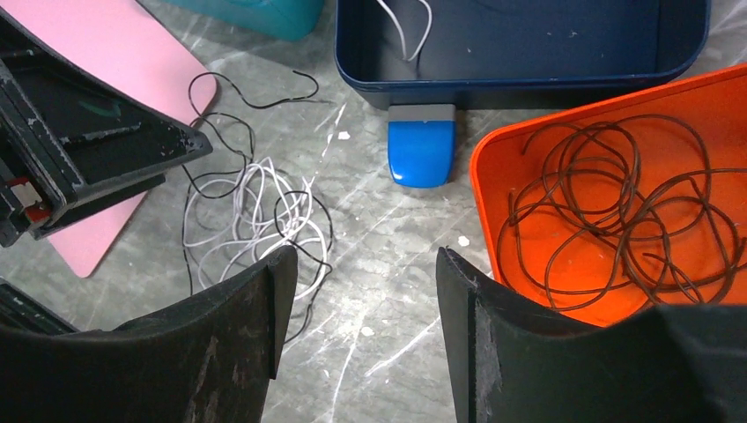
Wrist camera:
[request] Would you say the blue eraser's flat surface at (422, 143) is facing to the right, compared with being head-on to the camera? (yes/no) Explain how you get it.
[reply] Normal (right, down, forward): [-0.26, 0.08, -0.96]
Result: No.
